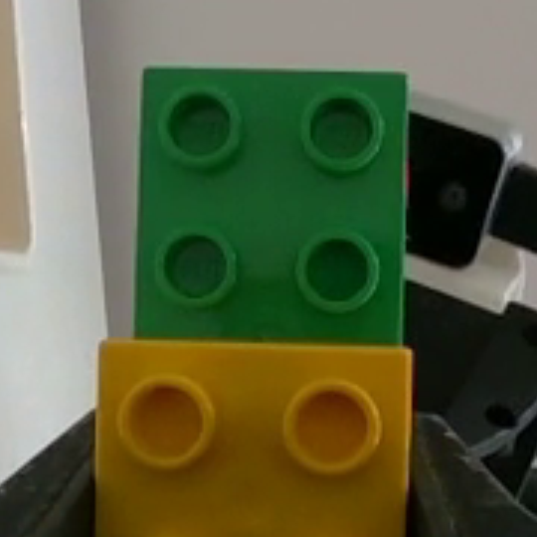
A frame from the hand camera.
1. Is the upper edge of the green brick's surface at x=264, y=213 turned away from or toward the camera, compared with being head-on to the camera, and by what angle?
Away from the camera by 8 degrees.
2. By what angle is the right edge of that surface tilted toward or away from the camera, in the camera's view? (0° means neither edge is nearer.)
Toward the camera by 4 degrees.
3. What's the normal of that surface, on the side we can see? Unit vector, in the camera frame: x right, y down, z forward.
[-0.06, -0.09, -0.99]
